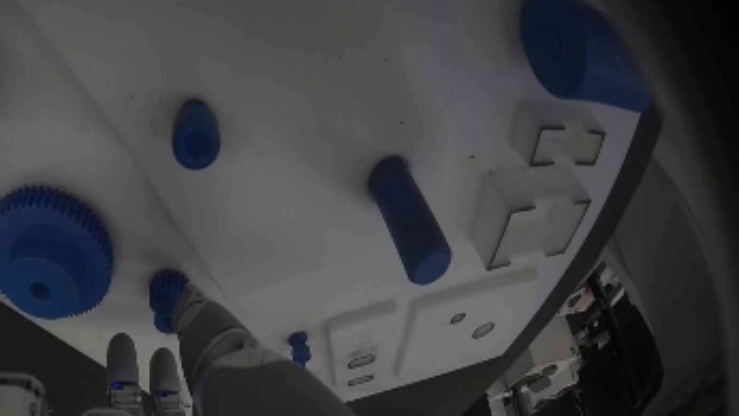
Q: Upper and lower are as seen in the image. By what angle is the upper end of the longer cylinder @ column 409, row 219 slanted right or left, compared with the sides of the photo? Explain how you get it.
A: Ends: upper column 379, row 161; lower column 435, row 280
Result: 25° left
